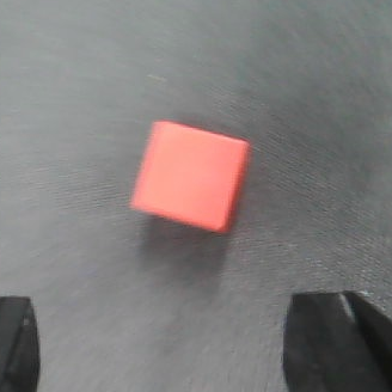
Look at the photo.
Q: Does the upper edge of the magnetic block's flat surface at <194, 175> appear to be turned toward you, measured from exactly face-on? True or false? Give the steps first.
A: Normal (right, down, forward): x=-0.05, y=-0.13, z=-0.99
Result: false
